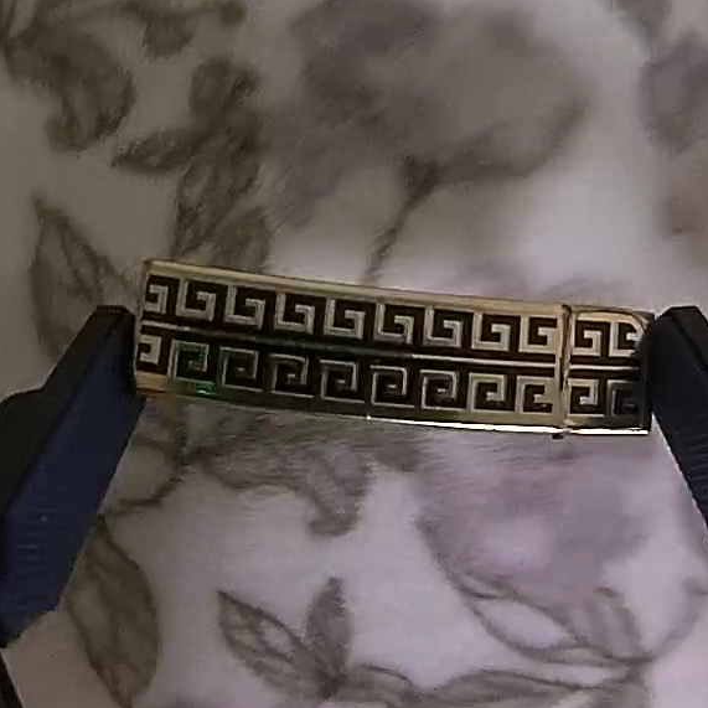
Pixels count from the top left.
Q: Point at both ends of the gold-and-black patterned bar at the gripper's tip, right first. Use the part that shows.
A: column 652, row 371 and column 137, row 325
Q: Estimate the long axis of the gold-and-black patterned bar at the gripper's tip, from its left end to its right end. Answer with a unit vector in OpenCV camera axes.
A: x=0.99, y=0.10, z=0.05
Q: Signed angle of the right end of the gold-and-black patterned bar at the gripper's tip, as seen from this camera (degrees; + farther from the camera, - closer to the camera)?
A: 6
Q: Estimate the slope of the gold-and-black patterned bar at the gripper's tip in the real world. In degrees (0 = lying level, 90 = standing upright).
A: 2 deg
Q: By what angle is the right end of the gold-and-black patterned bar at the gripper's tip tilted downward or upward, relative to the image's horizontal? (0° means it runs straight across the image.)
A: 5 deg down
